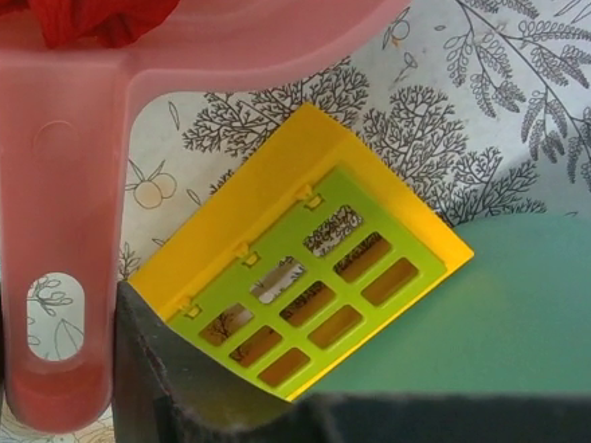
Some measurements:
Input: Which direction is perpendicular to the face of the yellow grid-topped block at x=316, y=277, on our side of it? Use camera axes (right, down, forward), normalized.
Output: [0.35, 0.43, -0.83]
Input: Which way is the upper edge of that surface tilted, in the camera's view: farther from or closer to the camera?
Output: closer
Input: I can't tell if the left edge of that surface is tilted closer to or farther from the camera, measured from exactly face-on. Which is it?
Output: closer
